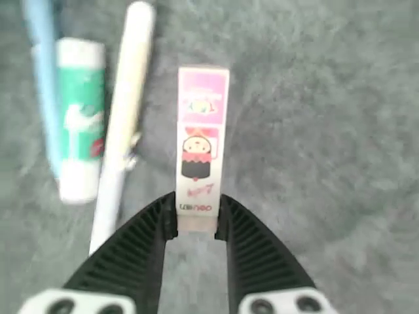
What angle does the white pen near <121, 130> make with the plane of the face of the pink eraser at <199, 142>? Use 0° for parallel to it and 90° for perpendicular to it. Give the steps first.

Ends: upper <143, 1>; lower <99, 256>
Axis, lower to upper (right, down, forward): (0.25, -0.93, -0.28)
Other normal: (-0.03, 0.30, -0.95)
Result: 2 deg

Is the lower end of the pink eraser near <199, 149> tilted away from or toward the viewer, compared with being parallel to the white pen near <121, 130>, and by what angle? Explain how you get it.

Ends: lower <195, 231>; upper <203, 66>
Axis, upper to lower (right, down, forward): (-0.05, 0.95, 0.31)
Other ends: lower <99, 256>; upper <143, 1>
Other axis, upper to lower: (-0.25, 0.93, 0.28)
Result: 1 deg away from the viewer

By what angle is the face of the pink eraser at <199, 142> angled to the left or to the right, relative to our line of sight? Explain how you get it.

Normal (right, down, forward): (-0.03, 0.30, -0.95)
Result: 4 deg to the left

